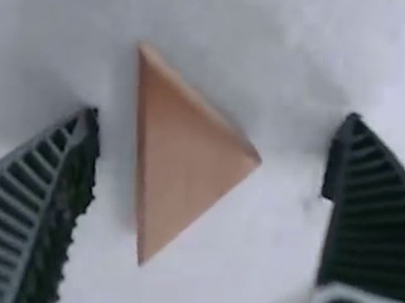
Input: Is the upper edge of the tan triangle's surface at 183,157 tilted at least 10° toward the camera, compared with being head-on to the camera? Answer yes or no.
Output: yes
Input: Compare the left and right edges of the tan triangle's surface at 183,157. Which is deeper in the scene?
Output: right
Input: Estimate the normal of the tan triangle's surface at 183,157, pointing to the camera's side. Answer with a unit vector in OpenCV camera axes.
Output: x=0.15, y=0.49, z=-0.86
